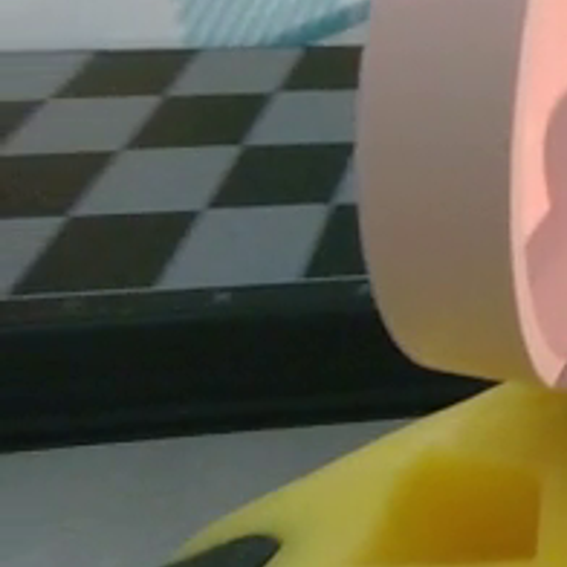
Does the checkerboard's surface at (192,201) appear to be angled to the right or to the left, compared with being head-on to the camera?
left
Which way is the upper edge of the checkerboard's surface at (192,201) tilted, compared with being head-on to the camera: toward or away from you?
away
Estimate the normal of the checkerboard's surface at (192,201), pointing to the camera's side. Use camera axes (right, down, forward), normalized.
[-0.18, -0.79, -0.58]
